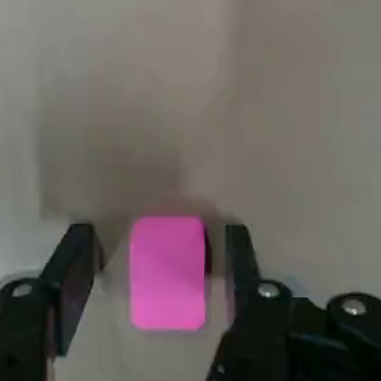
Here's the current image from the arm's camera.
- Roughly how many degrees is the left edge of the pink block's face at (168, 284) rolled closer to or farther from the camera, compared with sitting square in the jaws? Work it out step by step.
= Normal (right, down, forward): (0.01, 0.24, -0.97)
Line between the fingertips: (1.00, 0.00, -0.01)
Result: closer to the camera by 1°
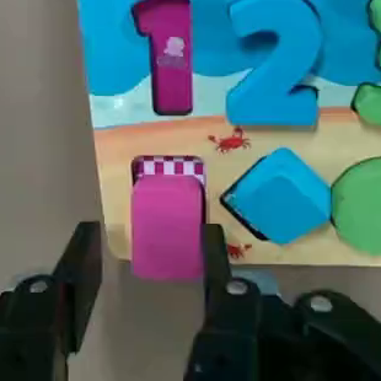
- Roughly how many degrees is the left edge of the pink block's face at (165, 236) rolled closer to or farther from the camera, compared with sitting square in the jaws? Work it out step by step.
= Normal (right, down, forward): (-0.01, 0.44, -0.90)
Line between the fingertips: (1.00, 0.00, 0.01)
Result: farther from the camera by 1°
